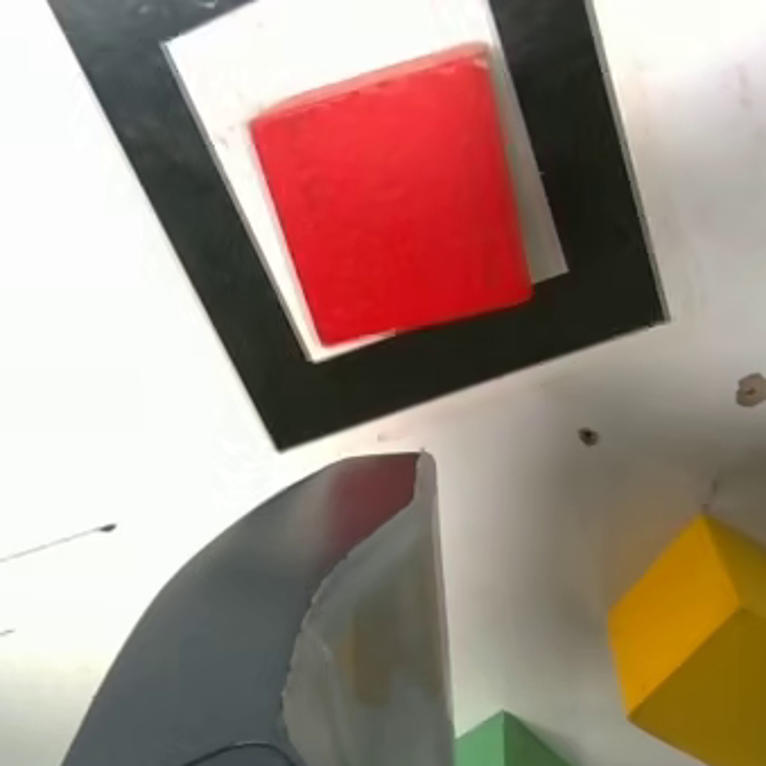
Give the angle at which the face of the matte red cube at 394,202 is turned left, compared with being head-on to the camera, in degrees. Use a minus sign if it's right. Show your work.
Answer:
Normal (right, down, forward): (-0.08, 0.40, -0.91)
Result: 4
